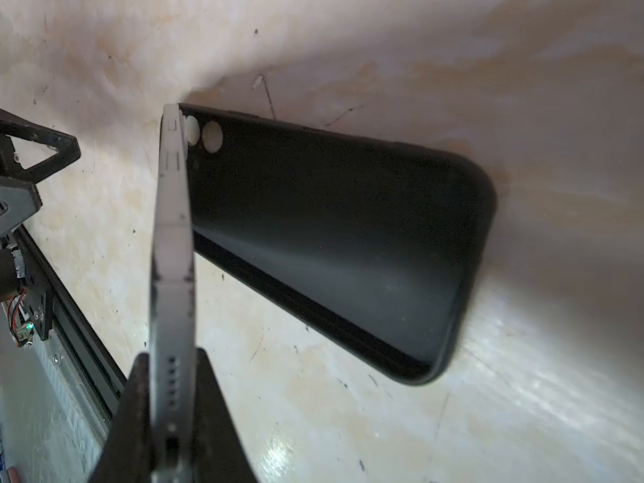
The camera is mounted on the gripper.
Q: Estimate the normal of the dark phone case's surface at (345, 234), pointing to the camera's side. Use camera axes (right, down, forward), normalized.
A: (-0.49, 0.26, -0.83)
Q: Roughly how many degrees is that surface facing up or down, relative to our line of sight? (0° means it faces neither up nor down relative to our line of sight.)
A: 16 degrees down
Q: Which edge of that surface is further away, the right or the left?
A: left
